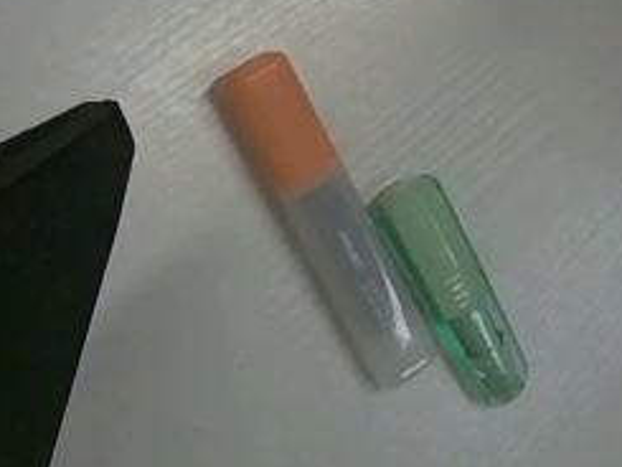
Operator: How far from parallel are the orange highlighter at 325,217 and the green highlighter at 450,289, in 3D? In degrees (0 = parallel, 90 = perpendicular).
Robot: 1 degree.
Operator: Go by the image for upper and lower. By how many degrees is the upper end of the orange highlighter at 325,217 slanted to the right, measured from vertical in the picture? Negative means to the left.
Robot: -27
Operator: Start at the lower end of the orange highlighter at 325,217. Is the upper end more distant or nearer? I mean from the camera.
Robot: Nearer.
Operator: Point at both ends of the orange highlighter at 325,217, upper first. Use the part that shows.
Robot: 247,61 and 407,379
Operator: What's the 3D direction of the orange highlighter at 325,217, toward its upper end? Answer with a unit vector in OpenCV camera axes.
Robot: [-0.45, -0.86, -0.25]
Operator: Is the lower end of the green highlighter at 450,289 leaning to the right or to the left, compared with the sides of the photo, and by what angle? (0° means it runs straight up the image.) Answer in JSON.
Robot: {"direction": "right", "degrees": 27}
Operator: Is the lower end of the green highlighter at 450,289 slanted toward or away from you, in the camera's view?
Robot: Away.
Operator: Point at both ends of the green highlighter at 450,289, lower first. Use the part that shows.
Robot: 508,401 and 395,183
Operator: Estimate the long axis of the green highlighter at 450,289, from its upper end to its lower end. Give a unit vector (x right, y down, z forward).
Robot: [0.46, 0.85, 0.24]
